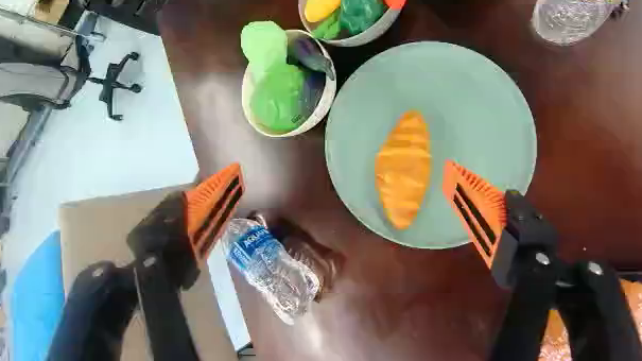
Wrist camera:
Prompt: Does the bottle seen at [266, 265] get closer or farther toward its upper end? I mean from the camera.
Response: farther

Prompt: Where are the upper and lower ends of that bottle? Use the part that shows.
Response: [228, 223] and [307, 309]

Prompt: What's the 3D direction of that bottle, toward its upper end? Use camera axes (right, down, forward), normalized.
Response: [-0.74, -0.53, 0.41]

